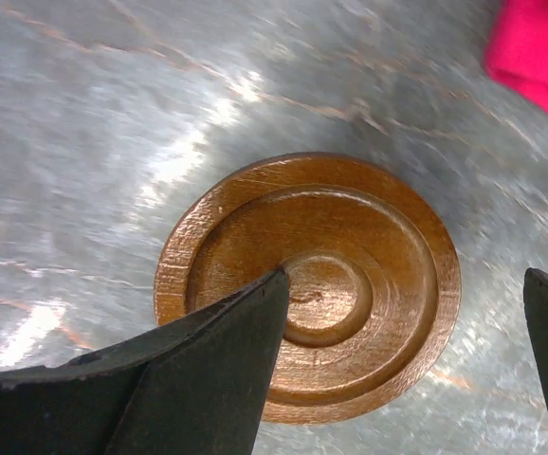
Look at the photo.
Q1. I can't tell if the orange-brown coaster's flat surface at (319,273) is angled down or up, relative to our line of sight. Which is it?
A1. Down.

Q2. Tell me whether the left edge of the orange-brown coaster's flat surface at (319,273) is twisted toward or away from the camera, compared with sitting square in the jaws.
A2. Toward the camera.

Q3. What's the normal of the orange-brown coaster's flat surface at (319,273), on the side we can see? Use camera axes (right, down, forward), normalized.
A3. [-0.10, 0.25, -0.96]

